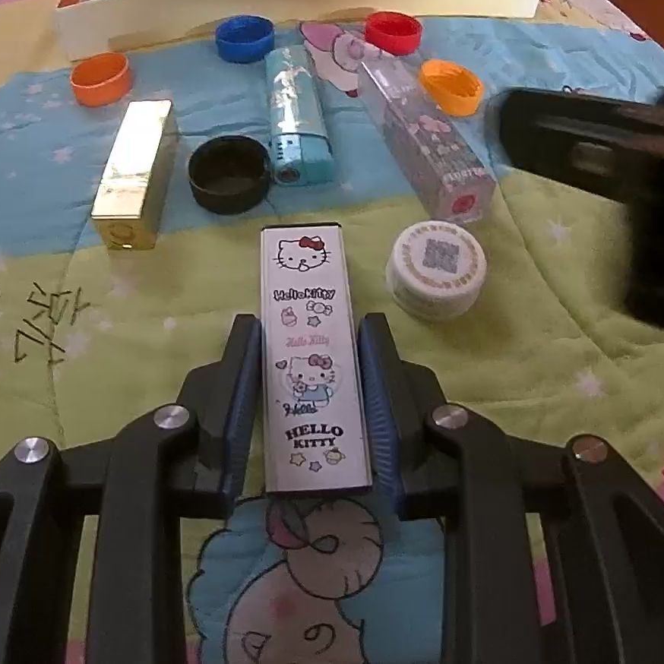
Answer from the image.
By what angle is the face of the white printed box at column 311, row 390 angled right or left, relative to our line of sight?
0°
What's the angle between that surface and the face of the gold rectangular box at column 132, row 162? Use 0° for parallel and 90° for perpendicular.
6°
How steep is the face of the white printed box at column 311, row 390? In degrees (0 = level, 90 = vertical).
6°
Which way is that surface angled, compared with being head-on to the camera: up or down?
up
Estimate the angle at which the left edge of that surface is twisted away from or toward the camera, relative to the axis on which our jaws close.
1° away from the camera
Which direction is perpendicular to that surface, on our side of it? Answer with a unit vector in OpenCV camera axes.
x=0.03, y=-0.32, z=-0.95
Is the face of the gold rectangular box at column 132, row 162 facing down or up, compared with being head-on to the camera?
up
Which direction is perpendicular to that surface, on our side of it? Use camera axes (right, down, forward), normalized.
x=0.07, y=-0.41, z=-0.91
